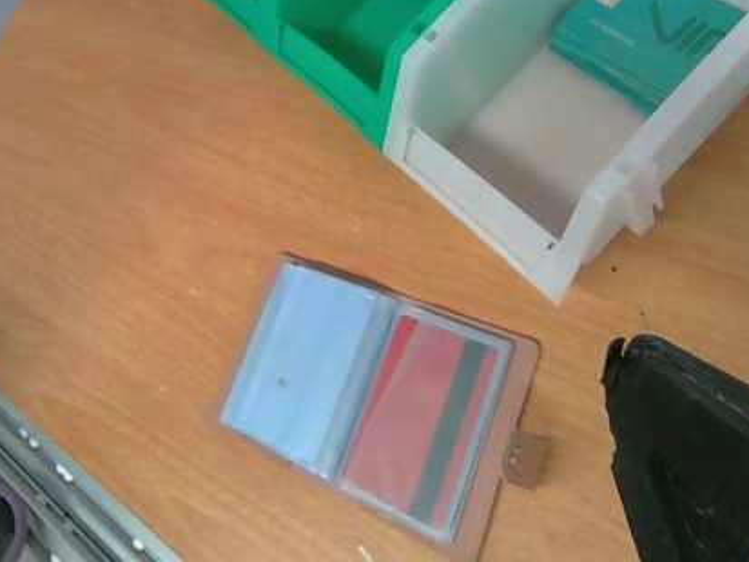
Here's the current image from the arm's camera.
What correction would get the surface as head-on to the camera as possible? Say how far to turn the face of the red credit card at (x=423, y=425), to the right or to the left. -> Turn it right by 17 degrees.
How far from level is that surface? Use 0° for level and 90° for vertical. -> 2 degrees.
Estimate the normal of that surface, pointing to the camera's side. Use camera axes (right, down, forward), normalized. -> [-0.35, -0.25, -0.90]
